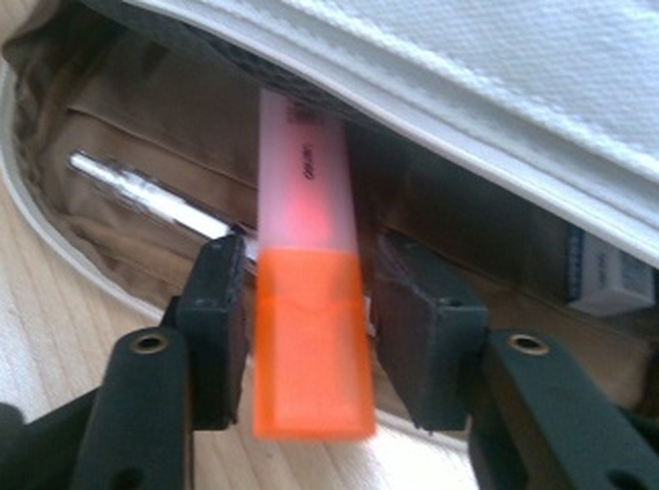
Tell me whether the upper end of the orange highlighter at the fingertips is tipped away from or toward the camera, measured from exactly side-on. Away
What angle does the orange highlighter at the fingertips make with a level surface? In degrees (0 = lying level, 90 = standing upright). 7°
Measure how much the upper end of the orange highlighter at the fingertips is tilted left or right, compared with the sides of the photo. 2° left
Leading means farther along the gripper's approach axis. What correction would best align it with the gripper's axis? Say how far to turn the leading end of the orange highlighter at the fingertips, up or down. Turn it 43° down
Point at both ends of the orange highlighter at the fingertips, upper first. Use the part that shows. column 299, row 87 and column 313, row 439
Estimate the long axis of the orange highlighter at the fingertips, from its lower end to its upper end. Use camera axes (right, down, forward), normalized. (-0.06, -0.87, 0.49)
